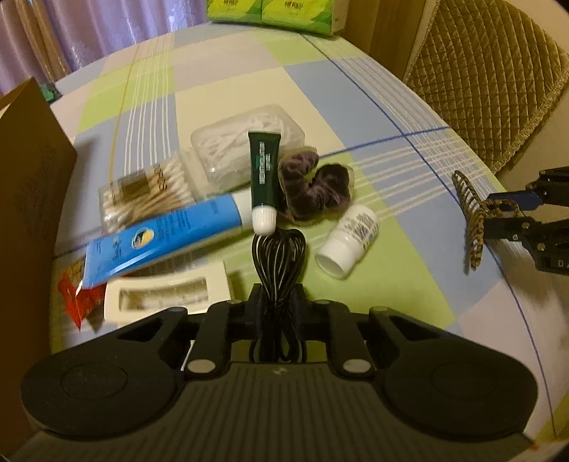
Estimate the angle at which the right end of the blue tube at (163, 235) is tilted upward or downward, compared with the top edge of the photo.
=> up by 22 degrees
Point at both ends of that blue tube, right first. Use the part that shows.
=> (253, 201) and (76, 272)
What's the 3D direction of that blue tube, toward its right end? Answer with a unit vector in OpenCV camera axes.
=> x=0.91, y=-0.36, z=0.22
